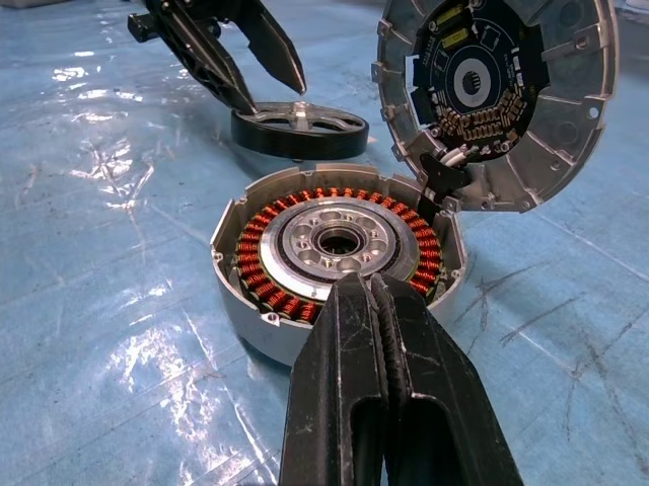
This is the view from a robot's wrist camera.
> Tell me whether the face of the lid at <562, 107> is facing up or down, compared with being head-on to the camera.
Down
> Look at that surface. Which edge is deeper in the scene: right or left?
Left
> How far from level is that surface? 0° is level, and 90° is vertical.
89 deg
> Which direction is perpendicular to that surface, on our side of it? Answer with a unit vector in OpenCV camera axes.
(-0.90, 0.31, -0.32)
